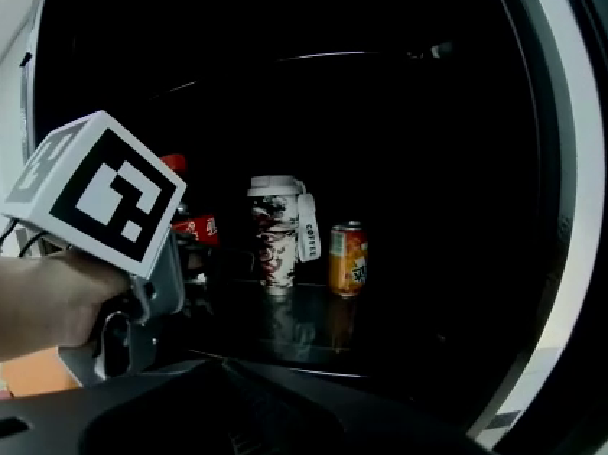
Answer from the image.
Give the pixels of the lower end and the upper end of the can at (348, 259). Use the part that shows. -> (344, 297) and (349, 221)
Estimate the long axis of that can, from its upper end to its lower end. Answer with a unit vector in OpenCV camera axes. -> x=0.02, y=0.98, z=0.18
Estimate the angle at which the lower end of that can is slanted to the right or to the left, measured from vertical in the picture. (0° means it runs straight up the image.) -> 4° left
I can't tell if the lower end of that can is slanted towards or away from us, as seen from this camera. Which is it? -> away
